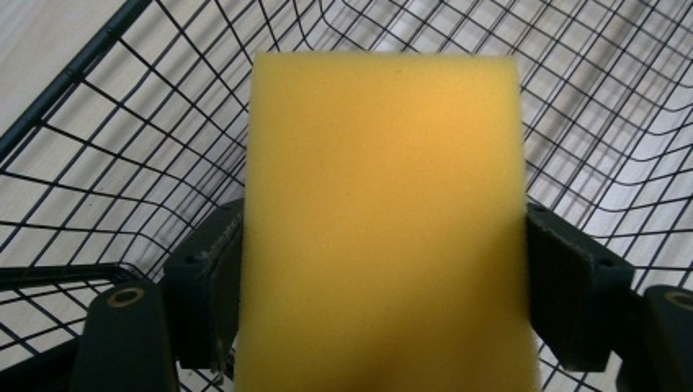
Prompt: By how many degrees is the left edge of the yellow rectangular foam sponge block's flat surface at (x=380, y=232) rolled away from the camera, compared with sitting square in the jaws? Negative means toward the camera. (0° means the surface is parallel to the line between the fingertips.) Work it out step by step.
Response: Normal (right, down, forward): x=0.02, y=-0.08, z=-1.00
Line between the fingertips: x=1.00, y=0.00, z=0.00
Result: -1

